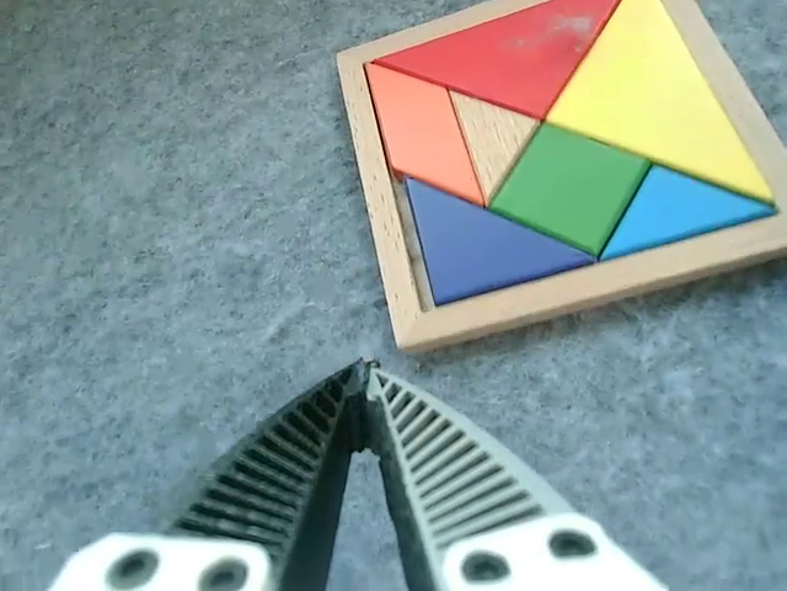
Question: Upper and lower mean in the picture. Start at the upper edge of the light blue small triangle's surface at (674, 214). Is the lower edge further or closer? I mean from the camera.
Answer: closer

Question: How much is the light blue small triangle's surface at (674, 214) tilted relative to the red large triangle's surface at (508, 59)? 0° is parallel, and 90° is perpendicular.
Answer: 2°

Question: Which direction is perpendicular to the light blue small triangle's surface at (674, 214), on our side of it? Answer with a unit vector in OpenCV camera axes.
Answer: x=-0.24, y=-0.35, z=-0.91

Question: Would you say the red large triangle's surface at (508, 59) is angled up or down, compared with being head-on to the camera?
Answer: up

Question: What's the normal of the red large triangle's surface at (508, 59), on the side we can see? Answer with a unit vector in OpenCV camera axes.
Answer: x=-0.24, y=-0.37, z=-0.90

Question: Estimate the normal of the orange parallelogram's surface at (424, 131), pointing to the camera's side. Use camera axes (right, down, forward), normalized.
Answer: x=-0.21, y=-0.37, z=-0.91

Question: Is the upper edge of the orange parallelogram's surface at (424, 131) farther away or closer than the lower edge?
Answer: farther away

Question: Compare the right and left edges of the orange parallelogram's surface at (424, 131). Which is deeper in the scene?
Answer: left

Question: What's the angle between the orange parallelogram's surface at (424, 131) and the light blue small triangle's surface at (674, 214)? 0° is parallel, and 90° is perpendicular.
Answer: 2°

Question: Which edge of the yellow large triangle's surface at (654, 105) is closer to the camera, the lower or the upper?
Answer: lower

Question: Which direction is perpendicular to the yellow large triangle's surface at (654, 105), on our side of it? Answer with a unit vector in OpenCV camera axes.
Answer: x=-0.22, y=-0.36, z=-0.90

